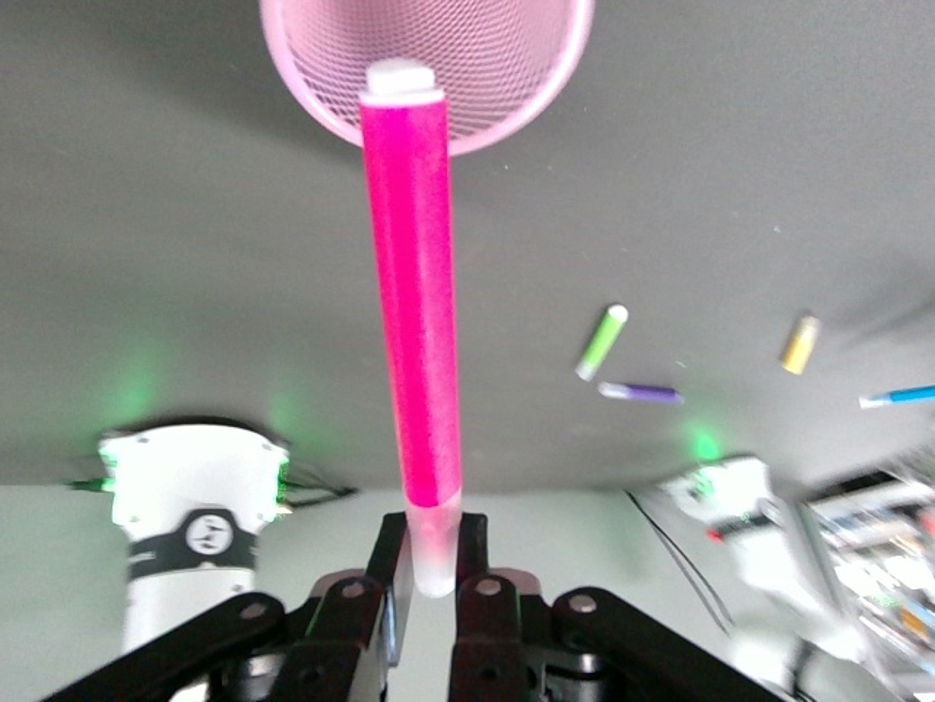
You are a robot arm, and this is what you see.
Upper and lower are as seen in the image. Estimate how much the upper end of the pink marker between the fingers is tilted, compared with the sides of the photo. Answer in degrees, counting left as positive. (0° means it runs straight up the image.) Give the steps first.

Ends: upper (400, 60); lower (441, 595)
Result: 4

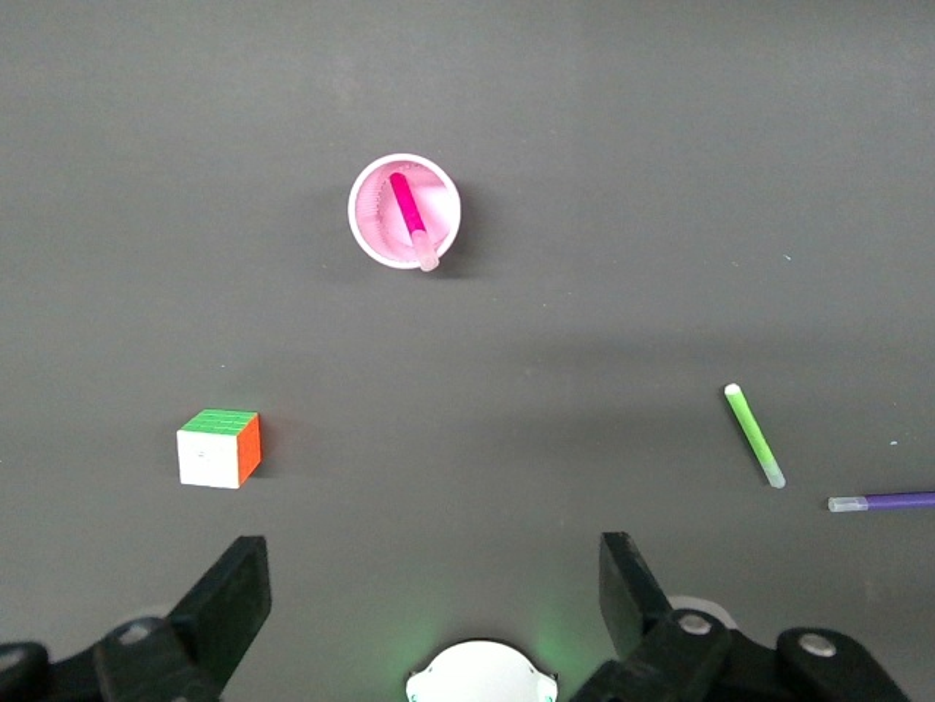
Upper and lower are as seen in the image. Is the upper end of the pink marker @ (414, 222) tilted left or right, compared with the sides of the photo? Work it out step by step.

Ends: upper (395, 172); lower (431, 269)
Result: Left

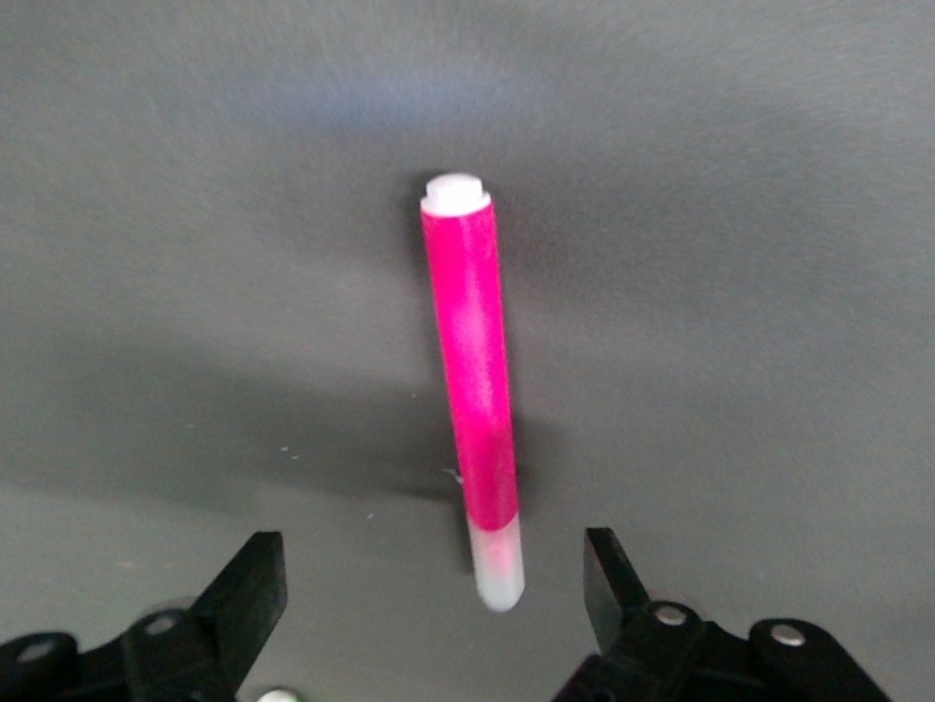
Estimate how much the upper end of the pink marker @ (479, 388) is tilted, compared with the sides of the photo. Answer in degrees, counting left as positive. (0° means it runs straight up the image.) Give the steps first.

Ends: upper (455, 173); lower (504, 611)
Result: 6

